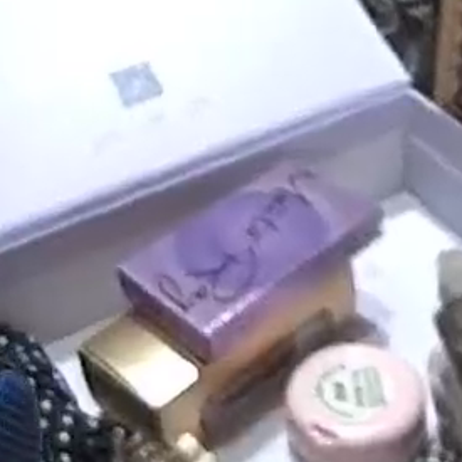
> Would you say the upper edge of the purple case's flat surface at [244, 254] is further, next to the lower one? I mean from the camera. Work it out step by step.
Normal (right, down, forward): x=-0.10, y=-0.75, z=-0.65
Result: yes
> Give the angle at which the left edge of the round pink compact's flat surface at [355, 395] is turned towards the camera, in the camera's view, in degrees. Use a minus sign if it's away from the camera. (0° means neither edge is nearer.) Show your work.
Normal (right, down, forward): x=-0.10, y=-0.75, z=-0.66
Result: -2
